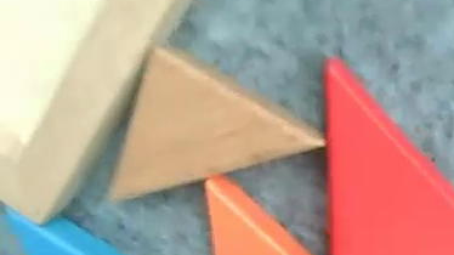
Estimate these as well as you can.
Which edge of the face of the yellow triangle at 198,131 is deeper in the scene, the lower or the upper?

the lower edge

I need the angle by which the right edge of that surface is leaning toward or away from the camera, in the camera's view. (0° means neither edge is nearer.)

toward the camera by 23 deg

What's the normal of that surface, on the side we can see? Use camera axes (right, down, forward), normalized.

x=-0.34, y=0.23, z=-0.91

